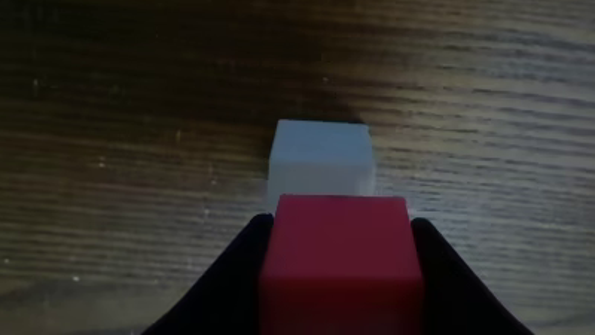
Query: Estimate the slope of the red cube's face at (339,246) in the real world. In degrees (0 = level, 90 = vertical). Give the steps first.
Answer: Normal (right, down, forward): (0.04, -0.85, -0.52)
Up: (-0.03, 0.43, -0.90)
Result: 84 degrees
